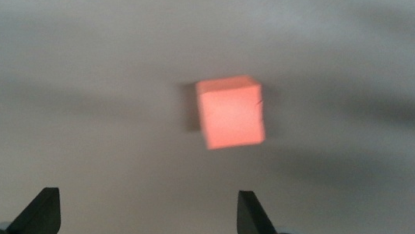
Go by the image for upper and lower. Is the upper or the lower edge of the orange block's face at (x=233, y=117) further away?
the lower edge
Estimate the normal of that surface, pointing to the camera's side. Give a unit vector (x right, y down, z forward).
x=0.06, y=0.25, z=-0.97
